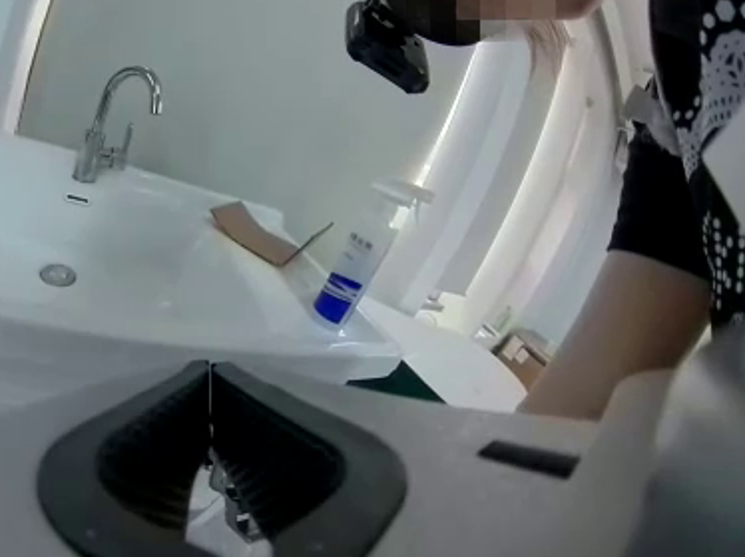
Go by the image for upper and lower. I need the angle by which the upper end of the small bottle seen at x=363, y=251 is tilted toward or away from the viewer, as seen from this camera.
7° toward
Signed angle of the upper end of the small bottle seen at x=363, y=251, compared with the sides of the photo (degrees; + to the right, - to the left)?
27
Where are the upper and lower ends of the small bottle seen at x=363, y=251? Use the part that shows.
x=398, y=178 and x=325, y=320
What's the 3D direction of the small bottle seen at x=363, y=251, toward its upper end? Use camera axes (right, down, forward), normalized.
(0.48, -0.86, -0.18)
